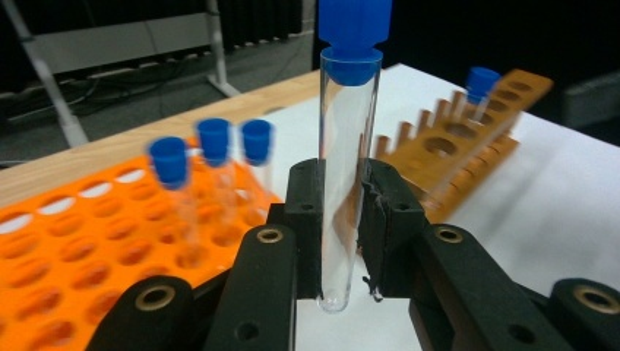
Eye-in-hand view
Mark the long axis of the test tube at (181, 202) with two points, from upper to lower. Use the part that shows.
(165, 137) and (197, 266)
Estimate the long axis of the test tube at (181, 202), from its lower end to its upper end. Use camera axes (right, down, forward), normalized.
x=0.14, y=-0.68, z=-0.72
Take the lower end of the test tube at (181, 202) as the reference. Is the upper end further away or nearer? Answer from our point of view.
nearer
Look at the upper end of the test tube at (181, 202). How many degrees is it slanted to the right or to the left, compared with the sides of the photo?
to the left by 14 degrees
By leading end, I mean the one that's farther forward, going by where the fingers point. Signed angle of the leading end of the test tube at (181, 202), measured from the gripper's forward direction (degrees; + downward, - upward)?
61
